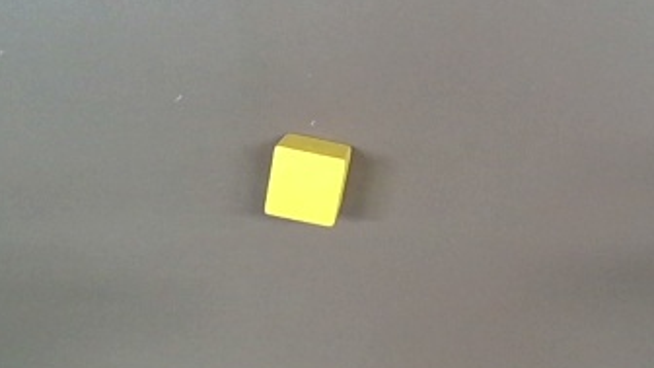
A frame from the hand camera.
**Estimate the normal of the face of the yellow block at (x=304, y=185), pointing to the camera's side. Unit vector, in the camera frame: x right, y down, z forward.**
x=-0.12, y=0.23, z=-0.97

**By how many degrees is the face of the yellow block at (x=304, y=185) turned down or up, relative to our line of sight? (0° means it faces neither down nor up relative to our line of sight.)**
14 degrees down.

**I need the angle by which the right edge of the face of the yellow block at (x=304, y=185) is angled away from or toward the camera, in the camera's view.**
9 degrees toward.

